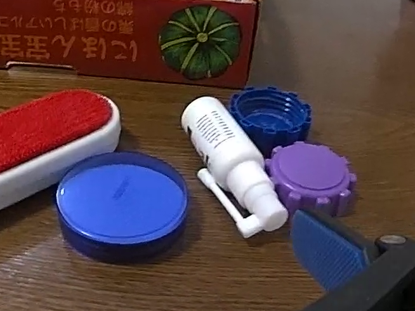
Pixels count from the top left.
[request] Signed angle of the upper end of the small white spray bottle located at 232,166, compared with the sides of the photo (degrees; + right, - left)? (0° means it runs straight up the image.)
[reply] -28
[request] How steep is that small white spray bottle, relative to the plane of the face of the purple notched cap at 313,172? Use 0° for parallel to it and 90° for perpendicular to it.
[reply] 8°
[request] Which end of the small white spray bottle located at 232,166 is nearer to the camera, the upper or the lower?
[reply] lower
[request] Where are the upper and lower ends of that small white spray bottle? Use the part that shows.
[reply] 196,98 and 268,234
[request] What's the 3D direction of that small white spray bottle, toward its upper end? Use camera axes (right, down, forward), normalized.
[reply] x=-0.37, y=-0.73, z=0.57
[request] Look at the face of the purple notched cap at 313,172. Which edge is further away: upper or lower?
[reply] upper
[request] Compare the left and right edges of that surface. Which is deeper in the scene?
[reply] right
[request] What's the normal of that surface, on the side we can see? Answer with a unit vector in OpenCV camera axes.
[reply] x=0.12, y=-0.76, z=-0.64
